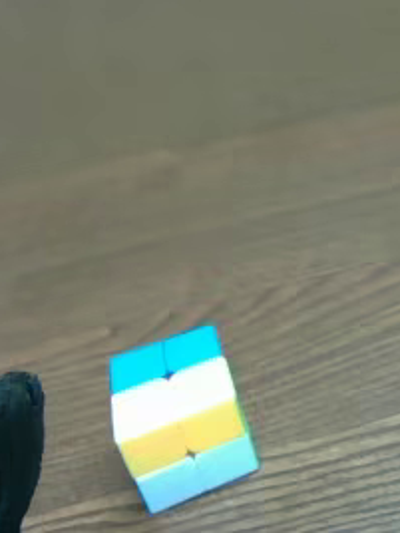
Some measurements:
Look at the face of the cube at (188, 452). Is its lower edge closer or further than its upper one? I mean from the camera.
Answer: Further
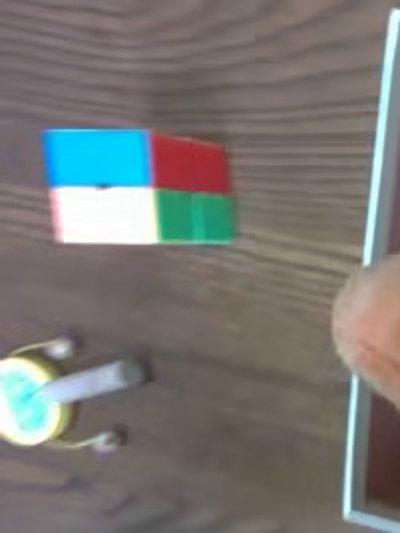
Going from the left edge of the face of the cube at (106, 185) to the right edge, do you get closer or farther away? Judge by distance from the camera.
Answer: Closer
